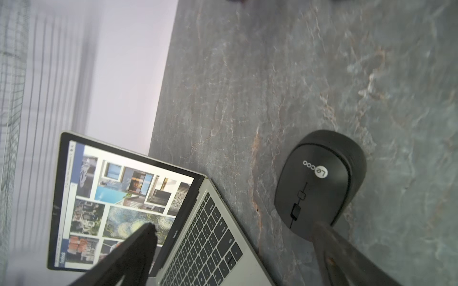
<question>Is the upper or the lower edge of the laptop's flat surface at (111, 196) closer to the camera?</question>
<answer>Upper.</answer>
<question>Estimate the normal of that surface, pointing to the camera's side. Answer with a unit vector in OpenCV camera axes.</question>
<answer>x=0.14, y=0.50, z=-0.86</answer>
